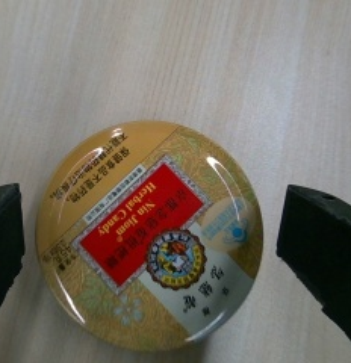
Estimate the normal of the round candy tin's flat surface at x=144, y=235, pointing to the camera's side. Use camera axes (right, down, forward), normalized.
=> (0.16, -0.14, -0.98)
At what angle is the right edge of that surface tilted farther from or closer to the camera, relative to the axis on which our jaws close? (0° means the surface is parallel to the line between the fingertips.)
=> 0°
